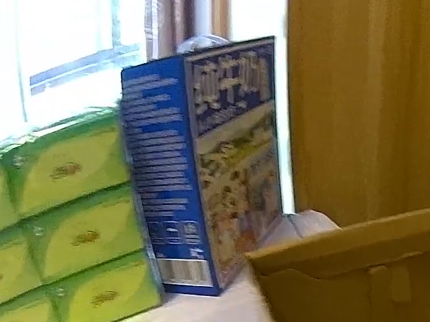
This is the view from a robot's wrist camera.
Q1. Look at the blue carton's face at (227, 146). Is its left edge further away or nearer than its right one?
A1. Nearer.

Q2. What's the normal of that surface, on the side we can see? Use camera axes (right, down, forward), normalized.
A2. x=0.86, y=-0.01, z=-0.52

